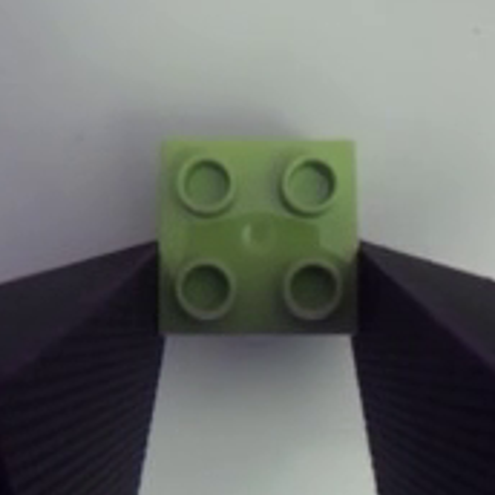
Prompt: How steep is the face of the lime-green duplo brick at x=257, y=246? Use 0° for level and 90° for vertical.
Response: 6°.

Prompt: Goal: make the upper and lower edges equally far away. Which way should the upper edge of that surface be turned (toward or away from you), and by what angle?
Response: Turn it away from me by 1°.

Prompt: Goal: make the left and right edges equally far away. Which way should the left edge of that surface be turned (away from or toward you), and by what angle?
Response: Turn it toward me by 2°.

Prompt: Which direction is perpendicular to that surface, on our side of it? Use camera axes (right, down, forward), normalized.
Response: x=-0.06, y=0.01, z=-1.00

